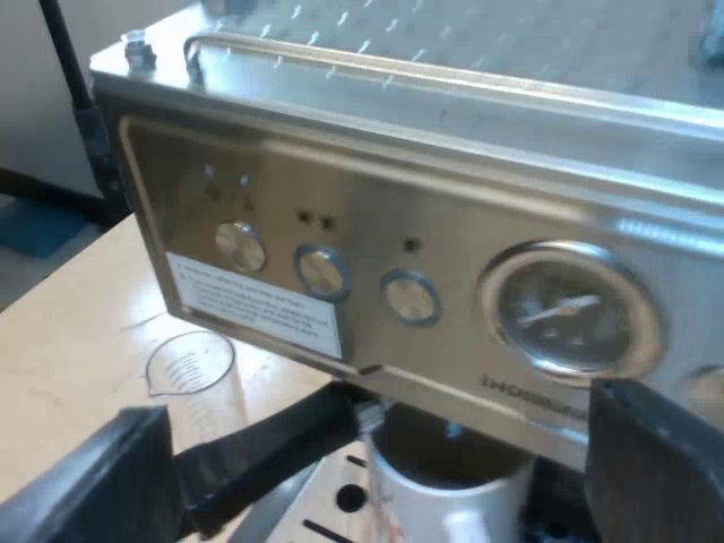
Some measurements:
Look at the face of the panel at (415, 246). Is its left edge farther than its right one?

Yes

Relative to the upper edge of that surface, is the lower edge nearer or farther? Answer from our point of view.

Farther

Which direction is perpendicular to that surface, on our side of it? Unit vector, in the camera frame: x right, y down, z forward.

[-0.46, 0.56, -0.69]

